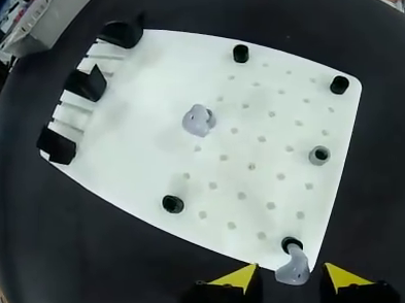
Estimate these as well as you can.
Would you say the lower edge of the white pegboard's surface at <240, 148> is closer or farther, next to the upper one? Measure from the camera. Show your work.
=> Normal (right, down, forward): (-0.26, -0.26, -0.93)
Result: Closer.
